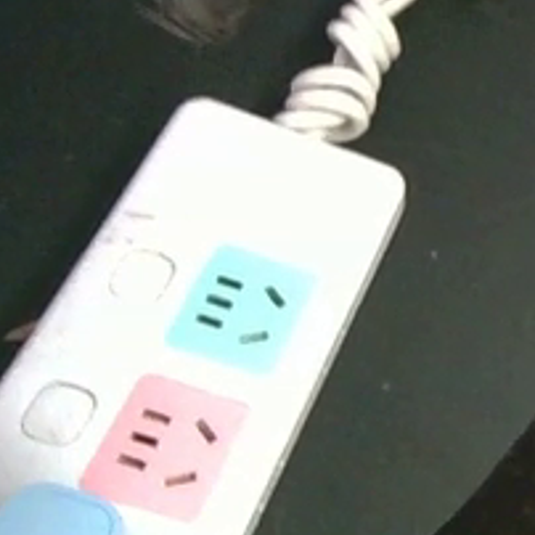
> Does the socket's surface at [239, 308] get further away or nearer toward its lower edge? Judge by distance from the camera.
Nearer
